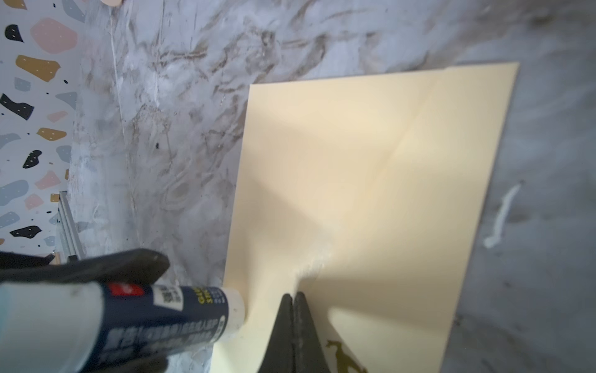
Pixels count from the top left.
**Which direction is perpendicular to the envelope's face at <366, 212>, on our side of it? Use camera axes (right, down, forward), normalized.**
[-0.56, -0.02, -0.83]

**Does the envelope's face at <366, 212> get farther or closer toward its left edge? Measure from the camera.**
Farther.

